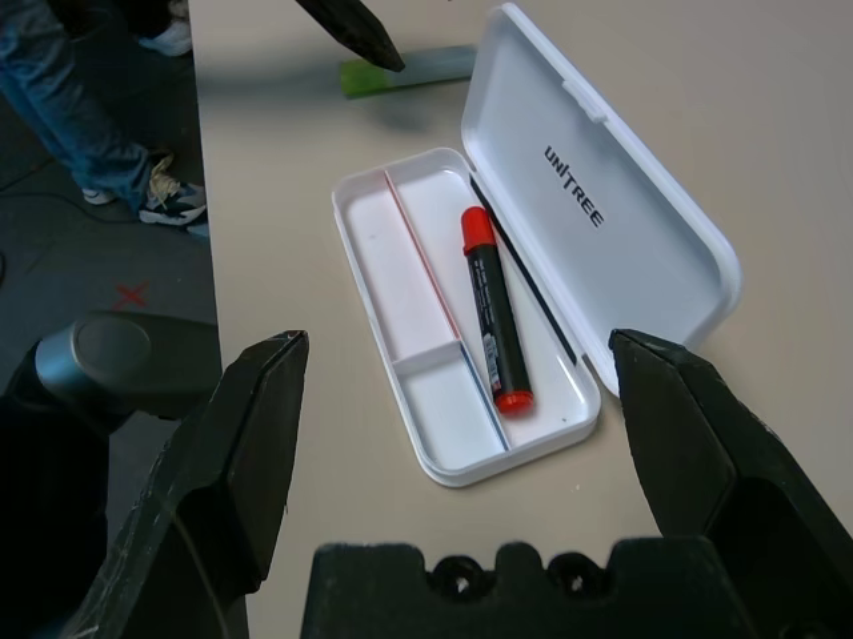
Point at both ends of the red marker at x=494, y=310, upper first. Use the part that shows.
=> x=471, y=207 and x=517, y=413
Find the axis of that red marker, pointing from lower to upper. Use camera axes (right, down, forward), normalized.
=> (-0.11, -0.83, 0.54)
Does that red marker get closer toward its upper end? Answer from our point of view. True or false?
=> false
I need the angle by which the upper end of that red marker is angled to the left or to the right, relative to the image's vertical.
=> to the left by 12°
